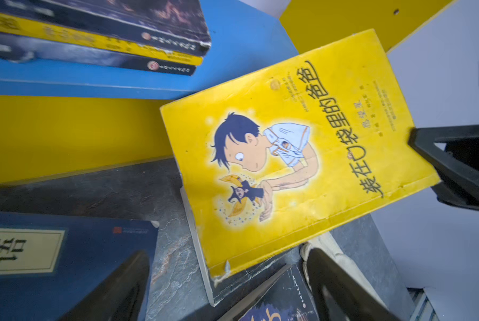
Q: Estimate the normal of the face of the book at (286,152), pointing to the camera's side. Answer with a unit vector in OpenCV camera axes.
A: x=0.08, y=-0.17, z=-0.98
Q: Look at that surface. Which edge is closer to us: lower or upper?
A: lower
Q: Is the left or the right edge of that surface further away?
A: right
